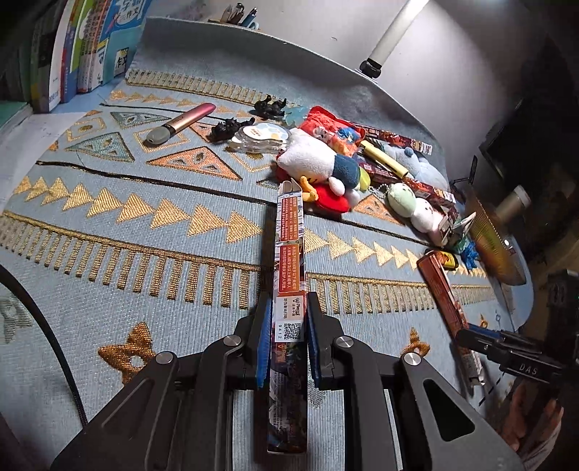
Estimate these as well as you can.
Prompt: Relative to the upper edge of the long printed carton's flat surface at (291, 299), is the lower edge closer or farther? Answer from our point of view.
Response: Closer.

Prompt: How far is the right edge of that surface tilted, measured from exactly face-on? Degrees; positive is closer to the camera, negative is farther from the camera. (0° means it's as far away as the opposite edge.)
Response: 5

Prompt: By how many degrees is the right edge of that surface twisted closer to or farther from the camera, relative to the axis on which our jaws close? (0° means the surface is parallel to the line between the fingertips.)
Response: Closer to the camera by 7 degrees.

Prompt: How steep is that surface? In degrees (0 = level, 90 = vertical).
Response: 28 degrees.

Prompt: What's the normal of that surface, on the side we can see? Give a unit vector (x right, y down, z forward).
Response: [-0.09, -0.60, -0.80]

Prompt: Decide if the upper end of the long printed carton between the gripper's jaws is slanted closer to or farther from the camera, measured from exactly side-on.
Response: Farther from the camera.

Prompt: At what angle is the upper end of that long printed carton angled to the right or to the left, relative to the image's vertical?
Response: To the right by 1 degree.

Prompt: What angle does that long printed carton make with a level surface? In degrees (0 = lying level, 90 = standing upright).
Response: 1 degree.

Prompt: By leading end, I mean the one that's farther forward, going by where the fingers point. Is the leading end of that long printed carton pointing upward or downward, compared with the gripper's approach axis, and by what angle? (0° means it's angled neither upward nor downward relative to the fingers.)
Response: Upward by 39 degrees.

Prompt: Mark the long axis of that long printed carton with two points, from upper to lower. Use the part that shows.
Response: (290, 179) and (286, 453)

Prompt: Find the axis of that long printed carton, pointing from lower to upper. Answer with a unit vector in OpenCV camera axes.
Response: [0.01, -0.79, 0.61]

